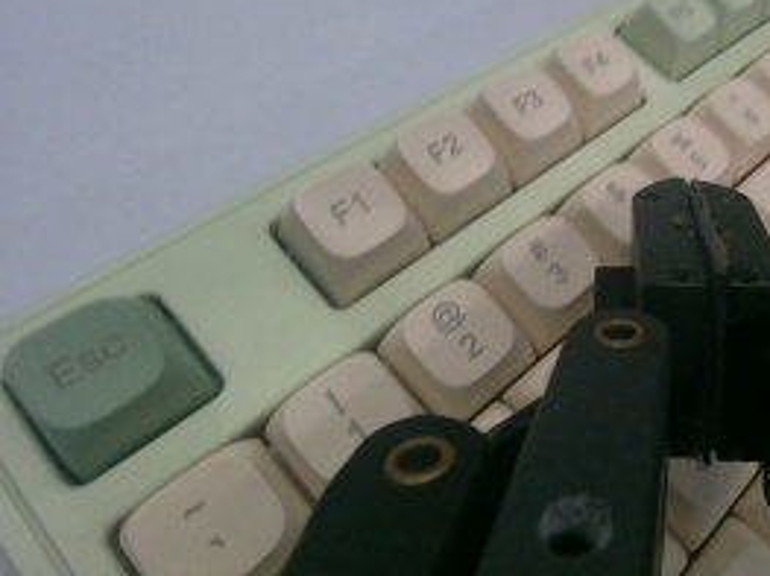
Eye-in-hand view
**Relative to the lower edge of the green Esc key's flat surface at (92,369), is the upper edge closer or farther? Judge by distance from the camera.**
farther

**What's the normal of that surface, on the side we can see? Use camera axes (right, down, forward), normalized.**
(0.03, -0.32, -0.95)

